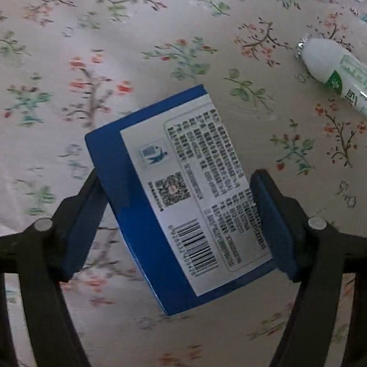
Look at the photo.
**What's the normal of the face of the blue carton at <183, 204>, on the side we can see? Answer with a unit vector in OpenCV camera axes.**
(0.11, 0.00, -0.99)

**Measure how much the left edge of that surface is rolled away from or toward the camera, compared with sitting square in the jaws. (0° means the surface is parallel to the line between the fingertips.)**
5° toward

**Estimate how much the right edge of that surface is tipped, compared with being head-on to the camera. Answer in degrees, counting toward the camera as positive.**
-7

